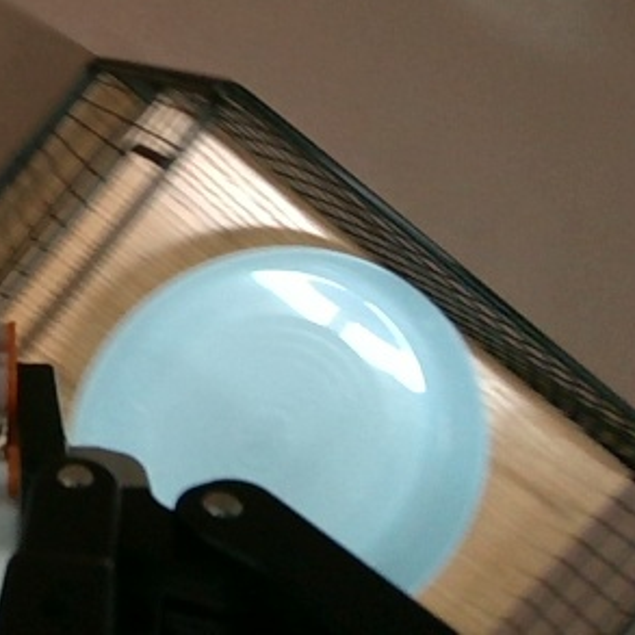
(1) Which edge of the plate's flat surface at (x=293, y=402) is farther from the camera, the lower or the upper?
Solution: lower
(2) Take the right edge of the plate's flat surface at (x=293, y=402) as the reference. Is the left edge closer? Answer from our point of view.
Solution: yes
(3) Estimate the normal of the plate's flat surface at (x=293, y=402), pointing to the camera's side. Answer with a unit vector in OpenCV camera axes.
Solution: (0.35, 0.36, -0.86)
